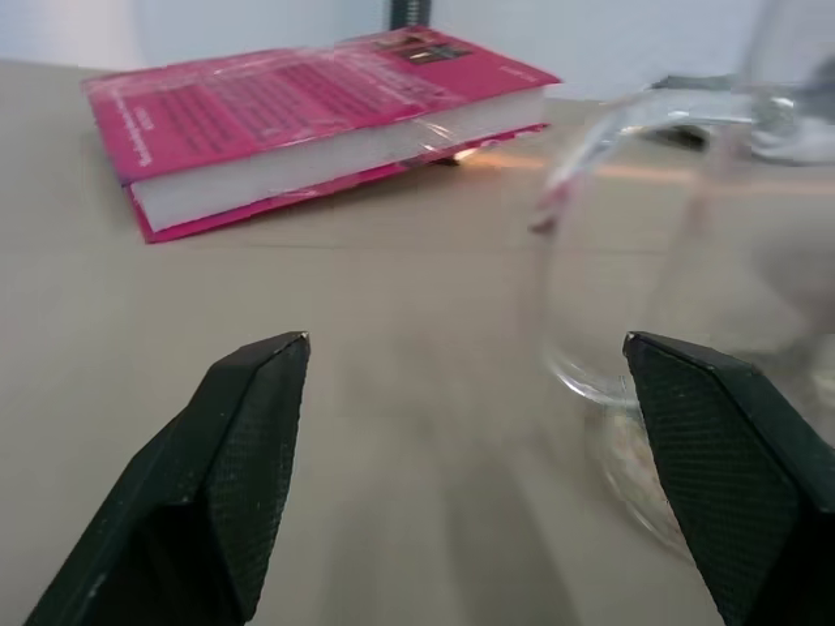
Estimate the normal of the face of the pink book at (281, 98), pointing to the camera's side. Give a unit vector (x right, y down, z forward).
x=-0.01, y=-0.76, z=-0.65

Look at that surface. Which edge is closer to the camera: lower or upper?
The lower edge

